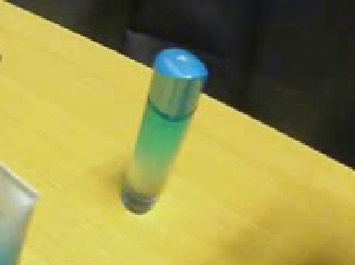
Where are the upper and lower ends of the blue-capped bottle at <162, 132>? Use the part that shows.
<186, 50> and <133, 212>
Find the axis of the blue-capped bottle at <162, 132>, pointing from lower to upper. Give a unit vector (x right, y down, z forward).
[0.24, -0.78, -0.58]
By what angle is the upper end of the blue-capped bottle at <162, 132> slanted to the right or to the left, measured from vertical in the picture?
18 degrees to the right
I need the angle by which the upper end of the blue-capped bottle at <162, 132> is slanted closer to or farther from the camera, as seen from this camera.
37 degrees closer to the camera
